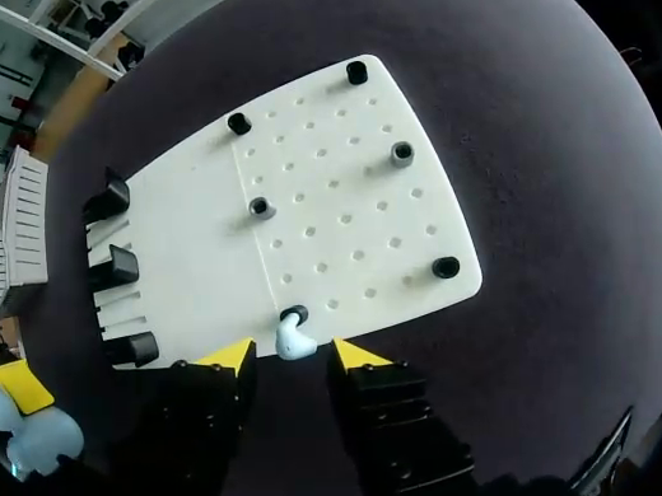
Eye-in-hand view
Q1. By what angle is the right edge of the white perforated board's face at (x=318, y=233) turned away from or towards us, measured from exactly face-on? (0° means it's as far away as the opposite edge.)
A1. 13° towards

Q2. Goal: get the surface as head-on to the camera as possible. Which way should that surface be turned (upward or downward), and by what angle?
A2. turn it 7° down

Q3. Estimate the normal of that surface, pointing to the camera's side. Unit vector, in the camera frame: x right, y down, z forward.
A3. x=-0.18, y=-0.07, z=-0.98

